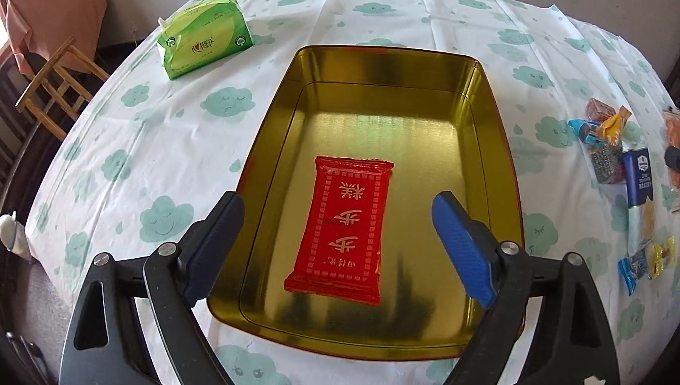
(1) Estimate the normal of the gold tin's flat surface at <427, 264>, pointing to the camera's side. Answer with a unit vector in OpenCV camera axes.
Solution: [-0.05, -0.42, -0.91]
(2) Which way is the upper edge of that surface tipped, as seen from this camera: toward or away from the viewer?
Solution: Away
